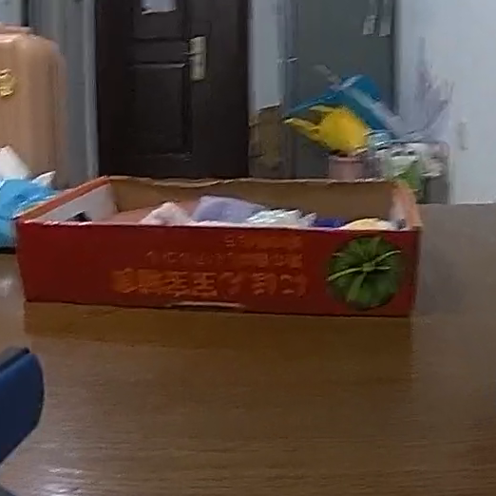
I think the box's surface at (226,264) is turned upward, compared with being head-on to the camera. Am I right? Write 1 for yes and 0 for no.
0
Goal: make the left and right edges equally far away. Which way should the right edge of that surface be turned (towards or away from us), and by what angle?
turn it away from us by 11 deg
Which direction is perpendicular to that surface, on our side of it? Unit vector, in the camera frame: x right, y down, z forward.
[-0.15, 0.28, -0.95]
